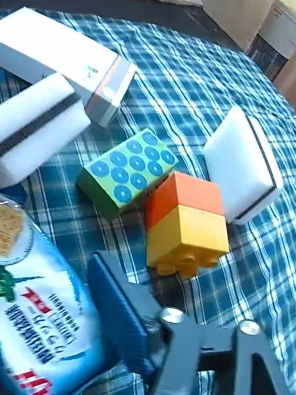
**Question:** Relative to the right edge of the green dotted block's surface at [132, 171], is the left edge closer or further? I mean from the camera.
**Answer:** closer

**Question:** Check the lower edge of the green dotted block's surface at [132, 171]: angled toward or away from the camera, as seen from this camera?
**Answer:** toward the camera

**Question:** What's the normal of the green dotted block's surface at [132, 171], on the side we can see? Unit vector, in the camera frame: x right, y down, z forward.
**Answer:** [0.49, -0.49, -0.72]

